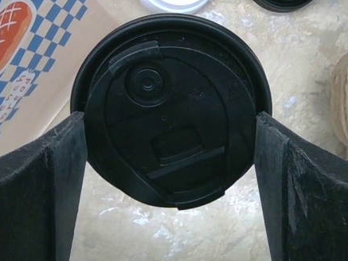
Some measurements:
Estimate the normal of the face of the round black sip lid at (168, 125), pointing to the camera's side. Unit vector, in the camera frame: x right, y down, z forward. x=-0.04, y=0.36, z=-0.93
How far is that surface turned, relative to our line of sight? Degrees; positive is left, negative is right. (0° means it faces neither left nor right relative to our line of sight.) 3
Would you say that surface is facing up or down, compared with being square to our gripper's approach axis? Up
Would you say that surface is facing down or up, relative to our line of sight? Down
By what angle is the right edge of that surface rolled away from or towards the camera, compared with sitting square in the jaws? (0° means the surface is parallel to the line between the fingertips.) 2 degrees towards
